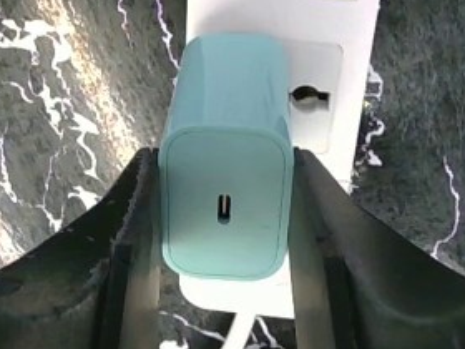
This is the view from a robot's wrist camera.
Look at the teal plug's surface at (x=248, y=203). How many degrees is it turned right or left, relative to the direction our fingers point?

3° left

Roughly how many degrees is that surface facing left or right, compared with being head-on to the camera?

2° left

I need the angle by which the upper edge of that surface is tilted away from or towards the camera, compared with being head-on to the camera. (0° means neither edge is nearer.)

32° towards

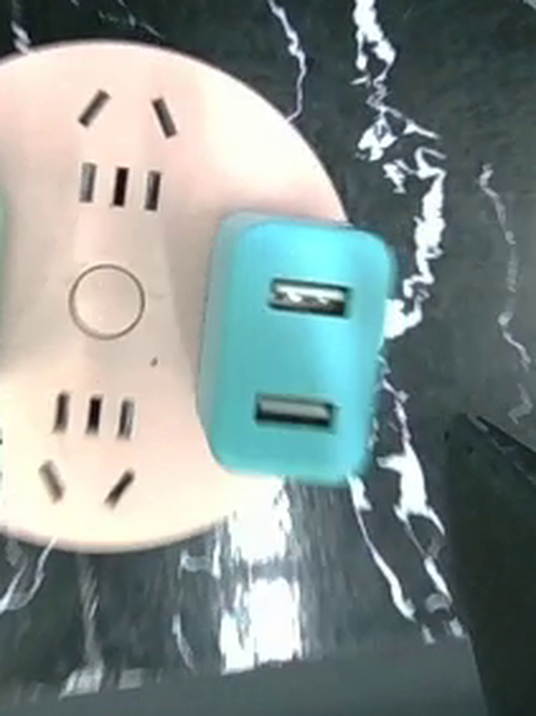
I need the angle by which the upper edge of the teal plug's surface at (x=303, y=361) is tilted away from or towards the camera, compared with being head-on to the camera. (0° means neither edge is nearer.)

9° towards

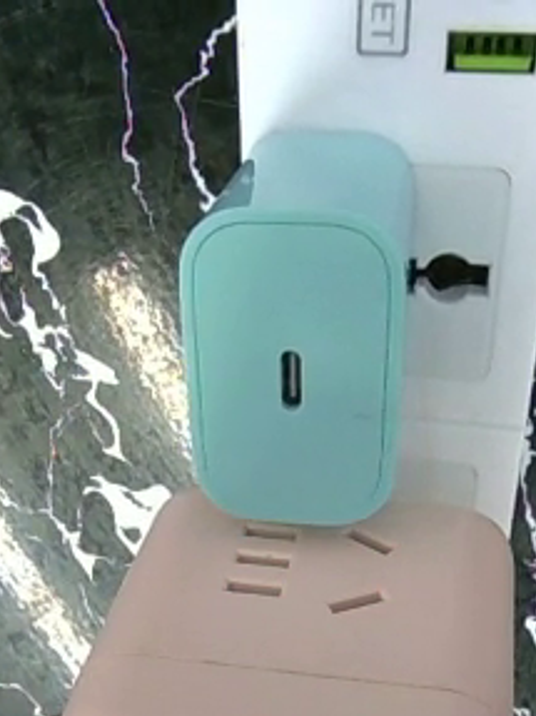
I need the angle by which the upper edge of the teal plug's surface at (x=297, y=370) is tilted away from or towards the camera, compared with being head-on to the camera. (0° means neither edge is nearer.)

23° towards

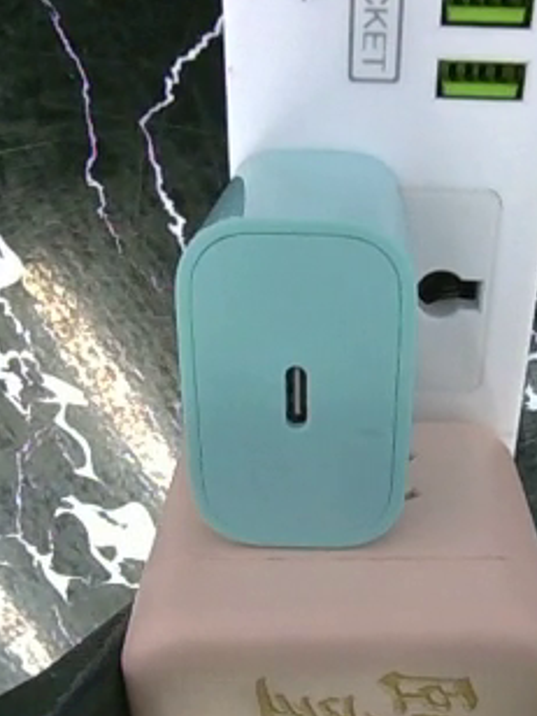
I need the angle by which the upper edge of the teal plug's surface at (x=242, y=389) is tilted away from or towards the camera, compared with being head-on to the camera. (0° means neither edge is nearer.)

25° towards

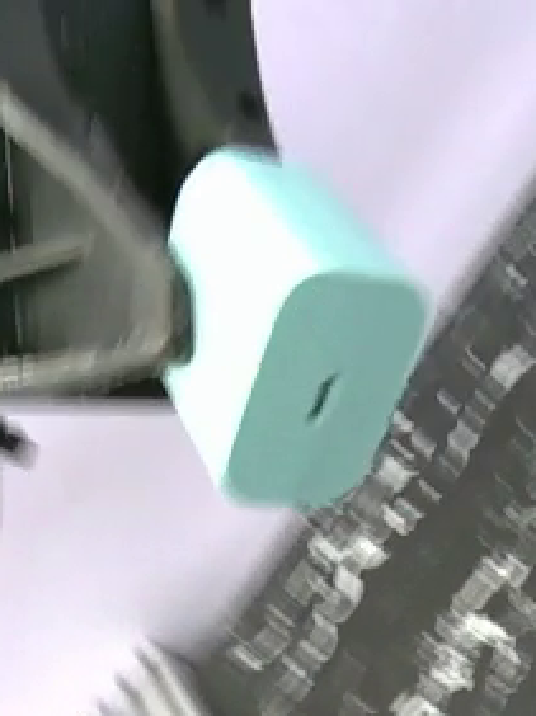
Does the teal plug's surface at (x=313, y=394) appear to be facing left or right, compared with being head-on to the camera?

right

